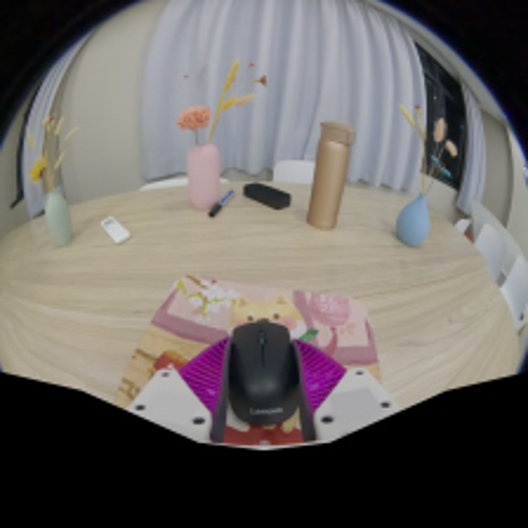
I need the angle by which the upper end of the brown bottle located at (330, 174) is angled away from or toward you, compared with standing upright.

toward me by 1°

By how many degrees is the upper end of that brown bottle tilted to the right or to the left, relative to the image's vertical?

to the right by 10°

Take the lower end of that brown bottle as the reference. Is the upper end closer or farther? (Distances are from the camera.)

closer

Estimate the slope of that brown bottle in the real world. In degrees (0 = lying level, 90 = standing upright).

89°

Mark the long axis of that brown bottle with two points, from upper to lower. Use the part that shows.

(337, 122) and (319, 228)

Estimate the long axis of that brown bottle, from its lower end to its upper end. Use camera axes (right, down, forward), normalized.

[0.05, -0.77, -0.63]

